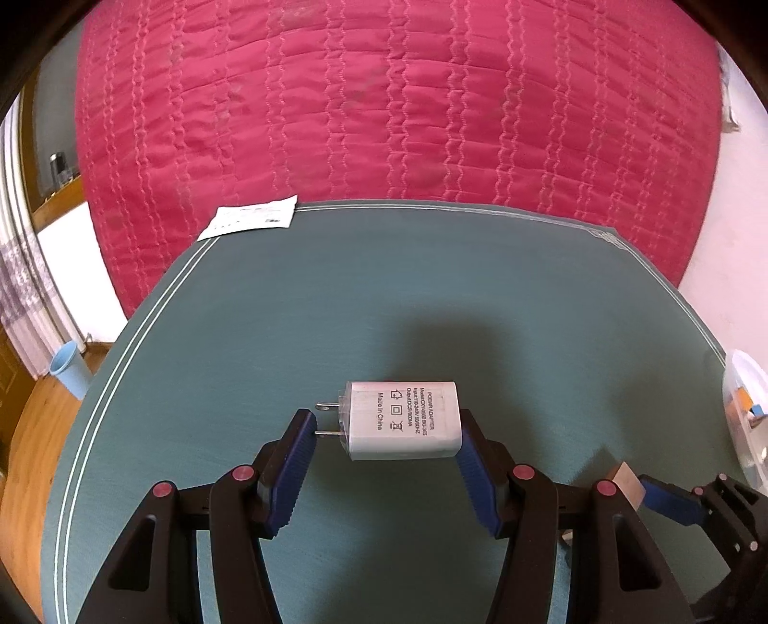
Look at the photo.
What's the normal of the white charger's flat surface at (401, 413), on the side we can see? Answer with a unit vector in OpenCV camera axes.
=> (0.04, -0.66, -0.75)
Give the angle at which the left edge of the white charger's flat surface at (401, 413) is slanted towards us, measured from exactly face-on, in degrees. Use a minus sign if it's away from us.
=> 5
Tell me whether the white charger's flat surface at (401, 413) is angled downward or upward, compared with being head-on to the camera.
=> Upward
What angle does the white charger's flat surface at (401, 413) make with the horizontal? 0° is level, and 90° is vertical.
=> 10 degrees
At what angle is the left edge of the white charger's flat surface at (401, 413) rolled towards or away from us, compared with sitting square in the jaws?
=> 2 degrees towards us
